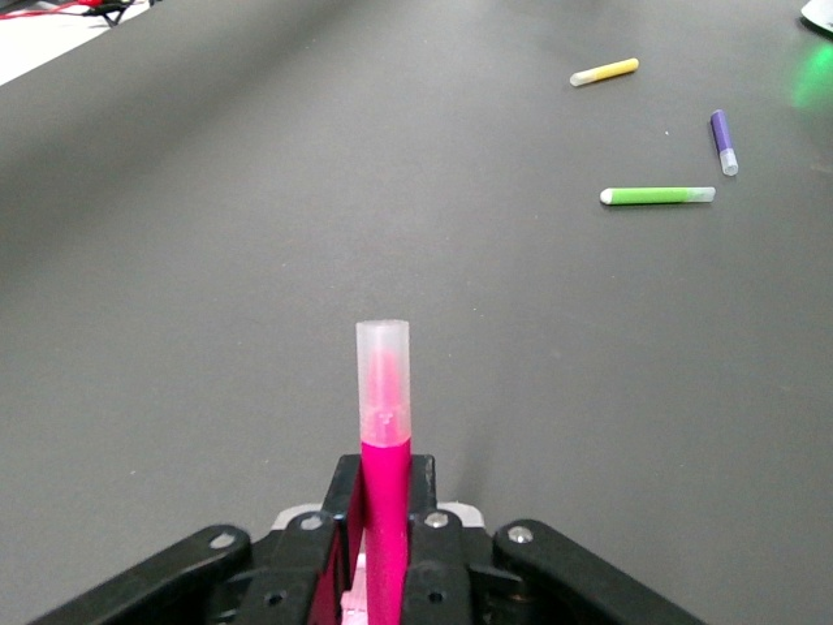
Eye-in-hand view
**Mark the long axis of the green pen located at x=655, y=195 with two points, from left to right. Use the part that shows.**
x=600, y=197 and x=714, y=194

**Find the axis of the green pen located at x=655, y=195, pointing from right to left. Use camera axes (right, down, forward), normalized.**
[-0.97, 0.07, -0.21]

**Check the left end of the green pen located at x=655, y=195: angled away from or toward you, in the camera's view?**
Toward

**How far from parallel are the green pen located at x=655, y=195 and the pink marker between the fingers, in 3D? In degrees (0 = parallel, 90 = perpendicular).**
86 degrees

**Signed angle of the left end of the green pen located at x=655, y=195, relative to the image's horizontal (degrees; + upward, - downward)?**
-1

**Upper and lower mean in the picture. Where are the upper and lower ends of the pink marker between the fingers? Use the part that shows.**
x=383, y=321 and x=387, y=624

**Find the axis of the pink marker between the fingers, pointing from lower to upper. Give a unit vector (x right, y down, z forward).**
[-0.01, -1.00, 0.01]

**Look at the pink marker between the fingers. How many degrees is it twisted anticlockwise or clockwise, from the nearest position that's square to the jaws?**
0 degrees

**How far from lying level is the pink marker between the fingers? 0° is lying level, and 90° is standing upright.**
38 degrees

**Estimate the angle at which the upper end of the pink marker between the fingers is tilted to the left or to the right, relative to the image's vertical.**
Left by 1 degree

